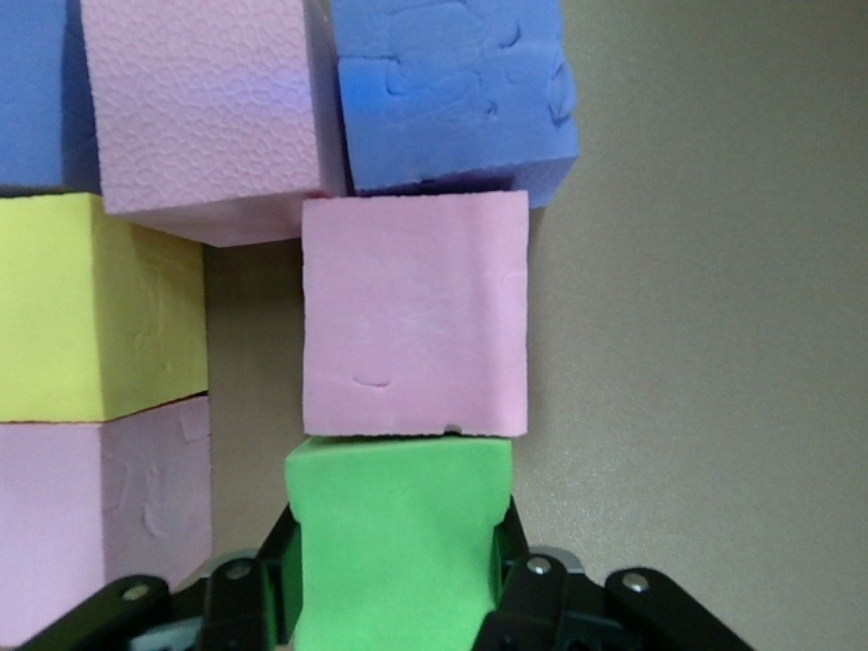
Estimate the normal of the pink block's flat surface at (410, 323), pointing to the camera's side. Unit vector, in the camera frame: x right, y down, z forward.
[-0.08, -0.01, -1.00]
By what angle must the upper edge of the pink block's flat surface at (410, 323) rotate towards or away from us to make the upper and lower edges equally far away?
Turn it towards us by 1 degree
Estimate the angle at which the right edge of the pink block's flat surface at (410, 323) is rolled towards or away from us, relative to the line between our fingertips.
Towards by 5 degrees
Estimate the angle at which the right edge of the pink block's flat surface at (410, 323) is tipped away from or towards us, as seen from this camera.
Towards by 7 degrees
